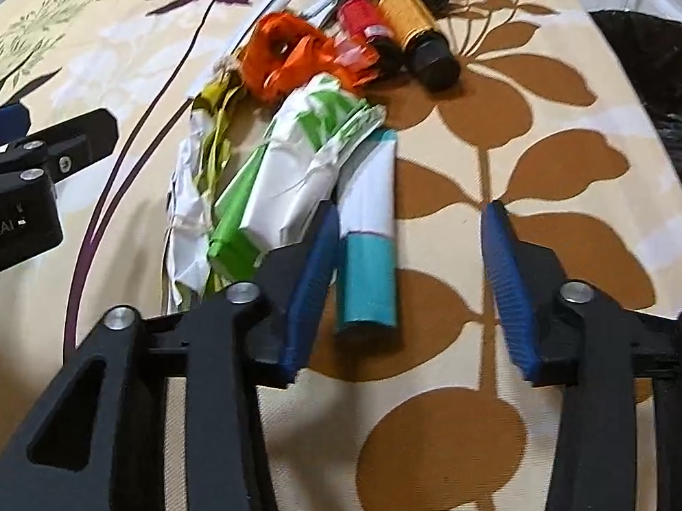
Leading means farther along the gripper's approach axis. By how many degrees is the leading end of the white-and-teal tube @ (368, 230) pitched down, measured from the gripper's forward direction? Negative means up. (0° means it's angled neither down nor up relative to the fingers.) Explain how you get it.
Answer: Ends: upper (369, 127); lower (368, 332)
Axis, lower to upper (right, down, forward): [0.05, -0.82, 0.57]
Fingers: [0.15, -0.57, 0.81]
Result: -20
